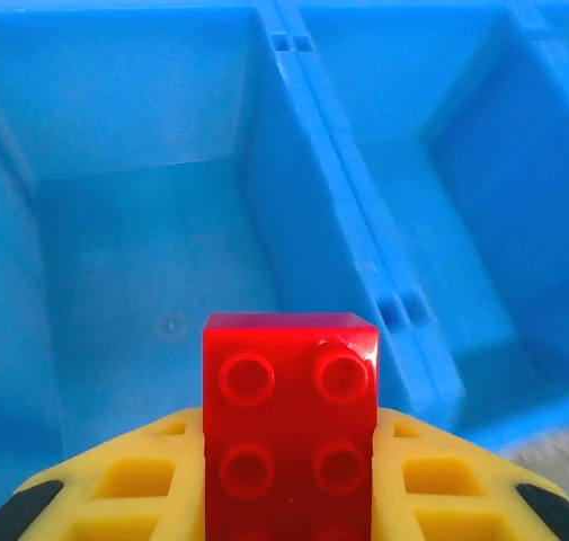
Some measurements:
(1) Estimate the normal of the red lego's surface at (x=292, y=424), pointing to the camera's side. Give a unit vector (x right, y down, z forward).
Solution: [0.08, -0.02, -1.00]
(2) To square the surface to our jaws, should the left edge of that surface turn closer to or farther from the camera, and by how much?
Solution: turn it 5° farther from the camera
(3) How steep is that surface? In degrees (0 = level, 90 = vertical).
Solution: 24°
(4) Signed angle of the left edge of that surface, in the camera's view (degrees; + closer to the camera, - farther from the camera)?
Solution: 6
